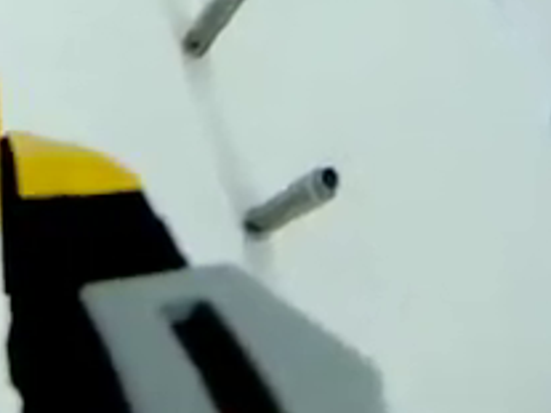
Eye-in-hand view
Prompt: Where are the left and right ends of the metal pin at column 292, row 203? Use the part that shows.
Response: column 245, row 229 and column 337, row 175

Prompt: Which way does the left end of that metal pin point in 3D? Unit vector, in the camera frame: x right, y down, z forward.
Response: x=-0.56, y=0.30, z=0.78

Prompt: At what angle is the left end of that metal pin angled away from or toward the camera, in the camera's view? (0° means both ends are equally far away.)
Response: Away from the camera by 50 degrees.

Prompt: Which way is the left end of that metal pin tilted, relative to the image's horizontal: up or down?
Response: Down.

